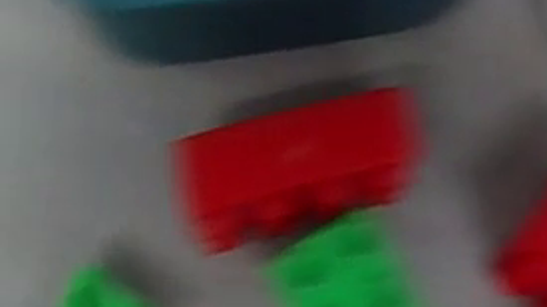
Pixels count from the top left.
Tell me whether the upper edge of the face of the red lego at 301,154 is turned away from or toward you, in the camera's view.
Away.
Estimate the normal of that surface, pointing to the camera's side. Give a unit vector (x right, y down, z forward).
(0.05, -0.27, -0.96)
